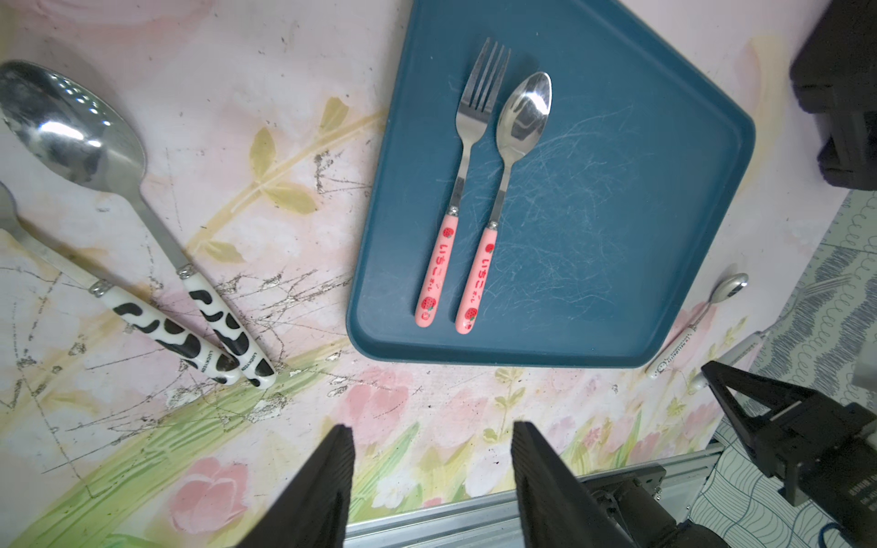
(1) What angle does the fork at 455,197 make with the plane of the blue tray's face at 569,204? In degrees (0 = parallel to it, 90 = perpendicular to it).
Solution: 4 degrees
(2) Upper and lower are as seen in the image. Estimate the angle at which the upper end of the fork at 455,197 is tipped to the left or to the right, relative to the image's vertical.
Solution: 14 degrees to the right
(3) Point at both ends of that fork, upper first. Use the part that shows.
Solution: 494,39 and 423,327
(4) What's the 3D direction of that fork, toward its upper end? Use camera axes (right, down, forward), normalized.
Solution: (0.25, -0.95, -0.19)
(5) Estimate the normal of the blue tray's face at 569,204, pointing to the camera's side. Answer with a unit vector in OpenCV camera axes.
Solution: (0.37, 0.35, -0.86)
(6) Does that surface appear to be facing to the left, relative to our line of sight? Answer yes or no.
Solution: no
